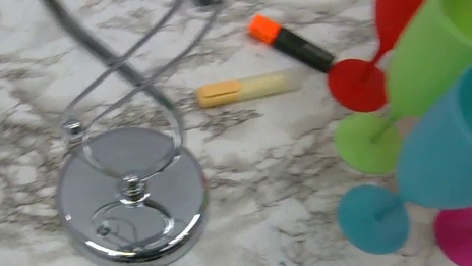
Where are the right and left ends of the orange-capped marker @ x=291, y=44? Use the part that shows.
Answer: x=331, y=65 and x=250, y=23
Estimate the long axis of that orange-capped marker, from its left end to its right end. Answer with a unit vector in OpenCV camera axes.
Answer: x=0.86, y=0.49, z=-0.12
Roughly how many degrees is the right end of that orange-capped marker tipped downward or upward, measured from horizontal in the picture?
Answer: Down by 28 degrees.
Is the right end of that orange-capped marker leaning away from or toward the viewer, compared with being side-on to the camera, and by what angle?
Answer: Toward by 6 degrees.
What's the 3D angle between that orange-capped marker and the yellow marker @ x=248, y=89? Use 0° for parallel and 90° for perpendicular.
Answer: 50 degrees.
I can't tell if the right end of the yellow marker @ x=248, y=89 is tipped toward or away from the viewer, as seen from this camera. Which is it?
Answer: Away.
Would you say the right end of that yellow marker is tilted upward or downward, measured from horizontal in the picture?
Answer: Up.
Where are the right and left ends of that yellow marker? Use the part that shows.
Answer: x=302, y=79 and x=197, y=99
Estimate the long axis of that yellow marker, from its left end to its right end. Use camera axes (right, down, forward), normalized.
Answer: x=0.89, y=-0.17, z=0.42
